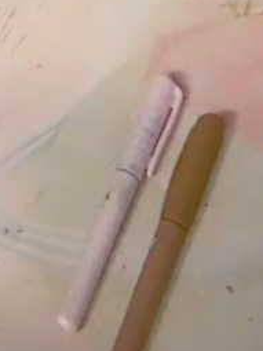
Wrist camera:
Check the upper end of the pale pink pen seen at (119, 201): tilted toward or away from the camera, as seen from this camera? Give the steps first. Ends: upper (172, 77); lower (65, 328)
Axis, lower to upper (right, down, forward): [0.41, -0.84, 0.36]
Result: Away.
